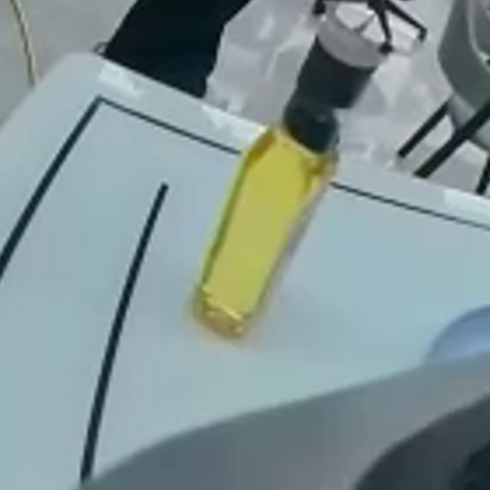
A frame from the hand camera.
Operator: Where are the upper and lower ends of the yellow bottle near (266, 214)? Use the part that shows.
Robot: (320, 106) and (216, 331)
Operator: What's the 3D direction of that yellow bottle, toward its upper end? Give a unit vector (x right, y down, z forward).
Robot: (0.30, -0.68, -0.67)
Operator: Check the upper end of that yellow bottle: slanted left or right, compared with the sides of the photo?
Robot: right
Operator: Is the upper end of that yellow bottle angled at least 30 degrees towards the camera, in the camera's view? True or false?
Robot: true
